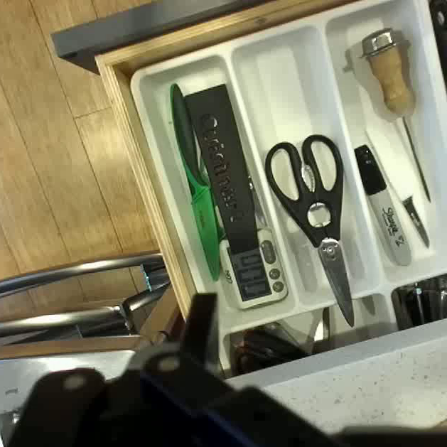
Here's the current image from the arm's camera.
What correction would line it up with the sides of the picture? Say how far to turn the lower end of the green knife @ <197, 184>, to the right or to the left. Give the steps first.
Ends: lower <219, 279>; upper <173, 84>
Result: turn it 13 deg left
